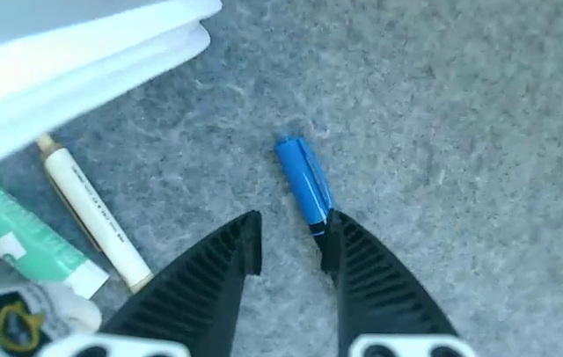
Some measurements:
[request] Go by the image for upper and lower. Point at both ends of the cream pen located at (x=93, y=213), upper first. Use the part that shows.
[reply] (x=39, y=136) and (x=144, y=286)
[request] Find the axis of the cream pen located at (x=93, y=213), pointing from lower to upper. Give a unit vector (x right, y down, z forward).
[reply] [-0.53, -0.83, -0.15]
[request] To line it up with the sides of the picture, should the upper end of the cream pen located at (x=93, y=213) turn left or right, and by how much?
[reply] Turn it 35° right
